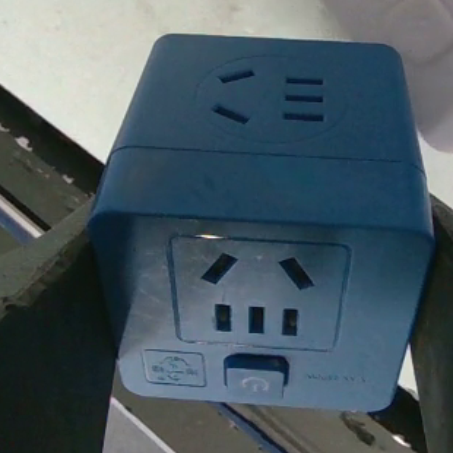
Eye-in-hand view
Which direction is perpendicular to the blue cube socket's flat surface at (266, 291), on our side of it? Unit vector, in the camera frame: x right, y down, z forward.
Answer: [-0.10, 0.69, -0.72]
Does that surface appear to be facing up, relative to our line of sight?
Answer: No
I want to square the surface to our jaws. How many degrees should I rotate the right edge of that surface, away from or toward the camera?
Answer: Turn it 3° away from the camera
